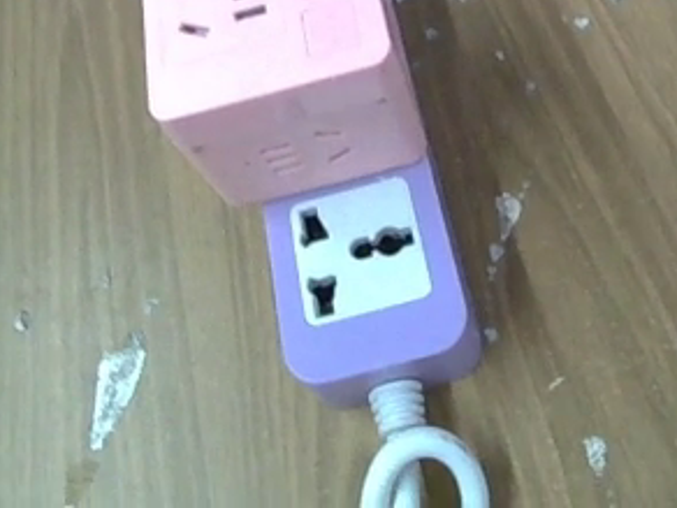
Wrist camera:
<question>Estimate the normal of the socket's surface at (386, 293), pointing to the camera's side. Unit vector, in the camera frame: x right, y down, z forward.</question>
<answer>(-0.22, -0.31, -0.92)</answer>
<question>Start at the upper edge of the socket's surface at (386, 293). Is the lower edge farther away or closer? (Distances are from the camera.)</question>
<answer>closer</answer>
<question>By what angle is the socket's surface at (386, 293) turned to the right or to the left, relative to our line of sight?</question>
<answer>left by 11 degrees</answer>
